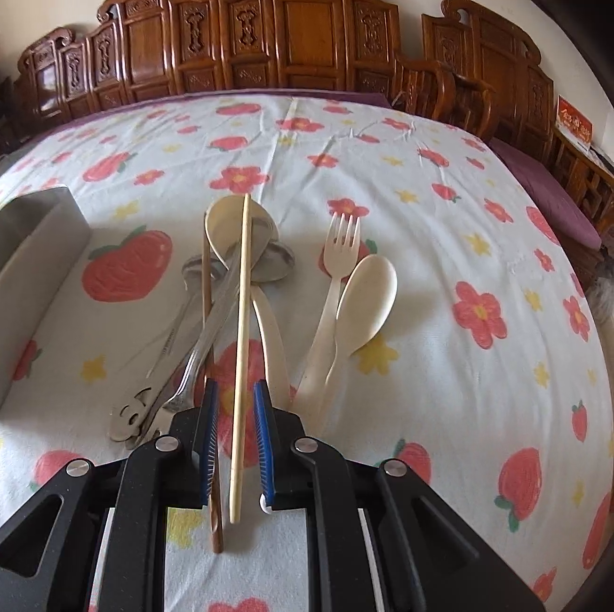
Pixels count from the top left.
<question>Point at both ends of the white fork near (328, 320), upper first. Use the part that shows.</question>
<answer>(345, 215) and (302, 423)</answer>
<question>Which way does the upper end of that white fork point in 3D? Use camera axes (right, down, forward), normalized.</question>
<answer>[0.20, -0.73, 0.66]</answer>
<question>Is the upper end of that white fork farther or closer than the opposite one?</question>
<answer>farther</answer>
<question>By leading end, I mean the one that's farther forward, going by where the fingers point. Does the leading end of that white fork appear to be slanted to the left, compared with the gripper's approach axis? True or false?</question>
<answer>false</answer>
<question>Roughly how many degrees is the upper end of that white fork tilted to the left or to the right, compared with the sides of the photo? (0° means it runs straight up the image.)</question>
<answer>right by 12 degrees</answer>
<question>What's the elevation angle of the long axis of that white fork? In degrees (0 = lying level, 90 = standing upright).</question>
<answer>6 degrees</answer>
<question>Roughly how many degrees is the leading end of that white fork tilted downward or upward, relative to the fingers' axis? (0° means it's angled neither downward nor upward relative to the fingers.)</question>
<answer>up by 39 degrees</answer>
